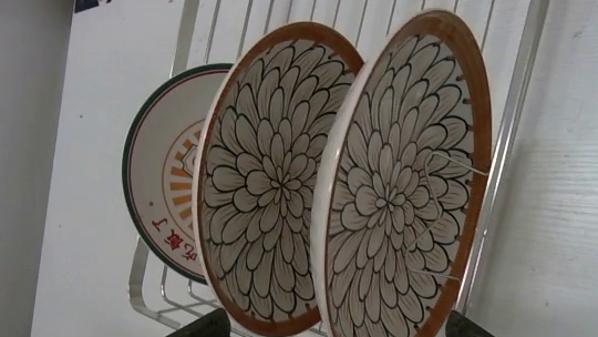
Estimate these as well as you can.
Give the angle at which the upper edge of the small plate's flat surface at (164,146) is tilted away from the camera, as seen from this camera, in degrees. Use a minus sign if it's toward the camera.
-5
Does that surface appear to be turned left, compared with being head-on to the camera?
no
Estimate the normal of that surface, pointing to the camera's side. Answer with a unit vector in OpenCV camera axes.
x=0.44, y=0.13, z=-0.89
